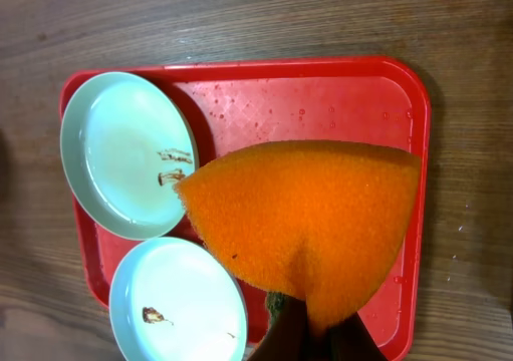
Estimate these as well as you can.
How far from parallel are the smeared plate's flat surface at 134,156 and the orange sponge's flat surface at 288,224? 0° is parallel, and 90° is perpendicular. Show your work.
Normal (right, down, forward): x=-0.45, y=0.20, z=-0.87
Other normal: x=-0.36, y=0.01, z=-0.93
Result: 12°
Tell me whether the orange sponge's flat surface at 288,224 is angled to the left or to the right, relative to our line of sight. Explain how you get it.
Normal (right, down, forward): x=-0.36, y=0.01, z=-0.93
Result: Left
